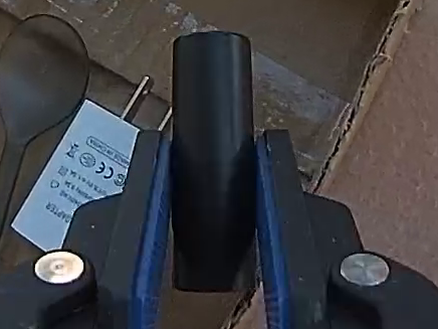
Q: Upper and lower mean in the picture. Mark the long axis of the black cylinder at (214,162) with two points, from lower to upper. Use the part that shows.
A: (214,292) and (215,31)
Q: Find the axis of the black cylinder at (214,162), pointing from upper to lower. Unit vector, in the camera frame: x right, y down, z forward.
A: x=0.00, y=1.00, z=-0.04
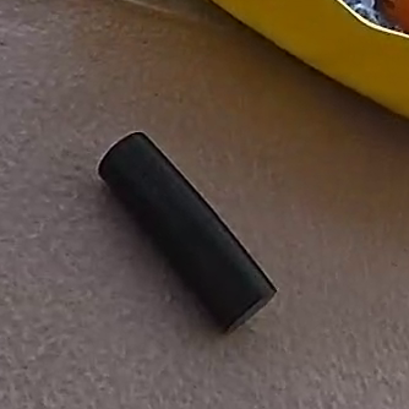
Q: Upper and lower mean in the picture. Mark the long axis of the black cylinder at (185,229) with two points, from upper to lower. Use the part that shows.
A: (113,145) and (252,317)
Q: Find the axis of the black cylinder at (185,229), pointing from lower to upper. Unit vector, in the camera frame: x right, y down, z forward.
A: x=-0.63, y=-0.73, z=0.25
